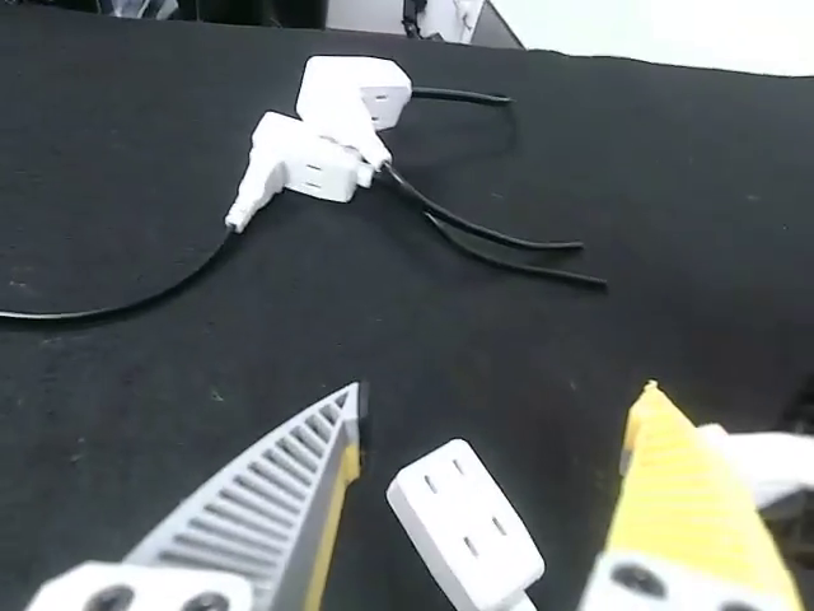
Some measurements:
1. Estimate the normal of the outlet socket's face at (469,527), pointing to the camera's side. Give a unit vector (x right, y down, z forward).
[0.15, -0.60, -0.79]
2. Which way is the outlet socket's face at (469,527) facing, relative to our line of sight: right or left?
right
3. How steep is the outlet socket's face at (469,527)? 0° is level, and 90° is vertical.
4°
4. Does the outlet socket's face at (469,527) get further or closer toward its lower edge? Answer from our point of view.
closer
